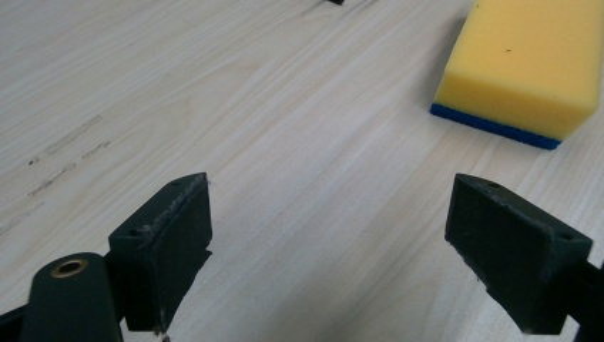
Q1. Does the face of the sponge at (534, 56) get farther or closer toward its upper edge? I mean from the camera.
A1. Farther.

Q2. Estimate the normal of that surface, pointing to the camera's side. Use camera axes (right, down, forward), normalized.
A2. [-0.08, -0.51, -0.86]

